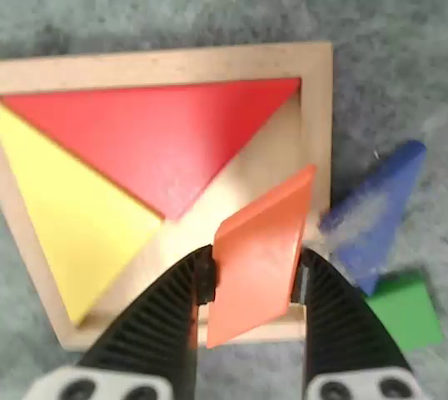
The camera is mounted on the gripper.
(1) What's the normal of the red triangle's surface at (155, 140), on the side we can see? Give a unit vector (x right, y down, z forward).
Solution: (-0.14, 0.45, -0.89)
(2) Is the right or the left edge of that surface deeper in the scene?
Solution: the left edge
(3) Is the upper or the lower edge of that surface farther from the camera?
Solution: the lower edge
